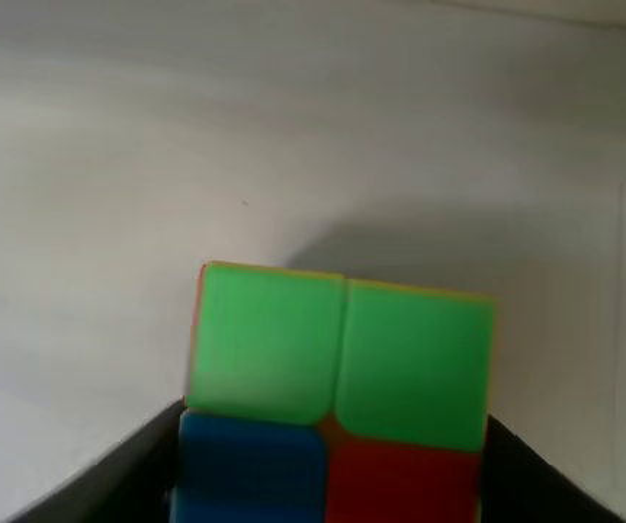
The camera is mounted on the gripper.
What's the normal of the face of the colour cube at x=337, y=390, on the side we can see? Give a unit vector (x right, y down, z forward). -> [-0.03, -0.10, -0.99]
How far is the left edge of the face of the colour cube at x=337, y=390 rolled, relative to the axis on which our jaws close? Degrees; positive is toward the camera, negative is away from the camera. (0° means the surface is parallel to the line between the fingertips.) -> 0
